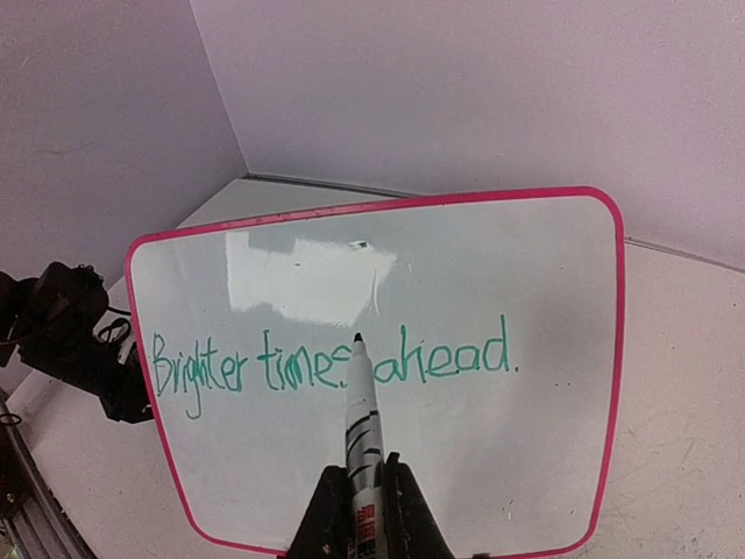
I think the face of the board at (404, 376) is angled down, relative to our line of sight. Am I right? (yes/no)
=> Yes.
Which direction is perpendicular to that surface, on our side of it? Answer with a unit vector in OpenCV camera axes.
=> (-0.15, 0.16, -0.97)
